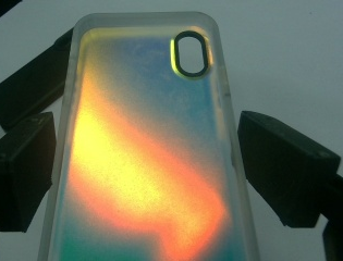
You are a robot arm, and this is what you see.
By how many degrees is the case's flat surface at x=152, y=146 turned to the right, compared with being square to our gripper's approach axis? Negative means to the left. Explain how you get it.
Normal (right, down, forward): x=0.11, y=-0.40, z=-0.91
Fingers: x=-0.17, y=-0.31, z=0.94
Result: -5
